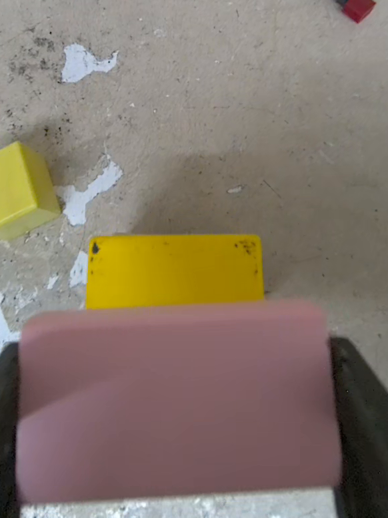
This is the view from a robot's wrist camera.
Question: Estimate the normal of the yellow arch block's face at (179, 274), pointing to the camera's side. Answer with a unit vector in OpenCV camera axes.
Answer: (-0.06, -0.01, -1.00)

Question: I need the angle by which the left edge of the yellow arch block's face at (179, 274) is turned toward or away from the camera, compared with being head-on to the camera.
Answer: 5° away

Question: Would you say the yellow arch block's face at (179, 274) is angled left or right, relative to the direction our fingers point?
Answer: left

